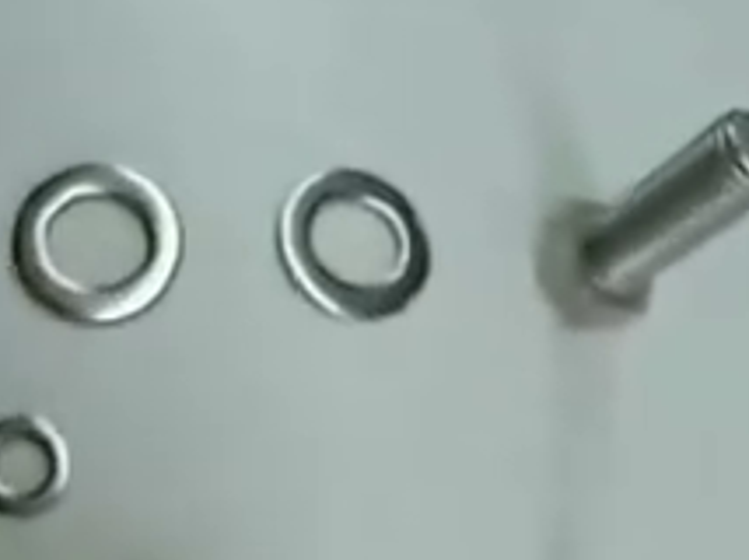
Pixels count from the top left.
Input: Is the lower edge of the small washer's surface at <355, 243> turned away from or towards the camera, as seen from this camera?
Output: Towards the camera
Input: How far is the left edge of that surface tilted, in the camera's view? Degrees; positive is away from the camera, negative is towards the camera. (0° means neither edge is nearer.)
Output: -21
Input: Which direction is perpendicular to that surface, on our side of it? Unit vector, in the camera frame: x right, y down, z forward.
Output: [0.36, -0.36, -0.86]
